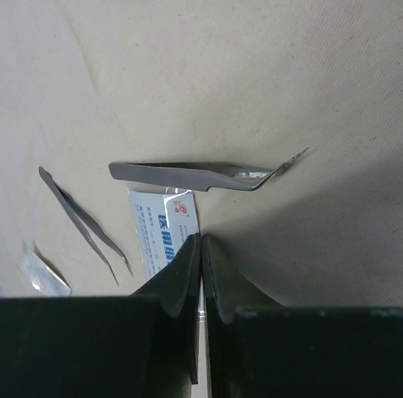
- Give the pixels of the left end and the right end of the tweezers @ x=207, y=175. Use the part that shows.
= x=109, y=175 and x=305, y=176
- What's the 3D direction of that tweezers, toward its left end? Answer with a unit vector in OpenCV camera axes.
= (-0.72, -0.05, 0.69)
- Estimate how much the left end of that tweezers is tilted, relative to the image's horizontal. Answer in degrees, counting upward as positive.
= 0
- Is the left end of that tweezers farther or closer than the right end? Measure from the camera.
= farther
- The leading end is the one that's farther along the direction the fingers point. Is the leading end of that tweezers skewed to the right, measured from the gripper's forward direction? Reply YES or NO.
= NO
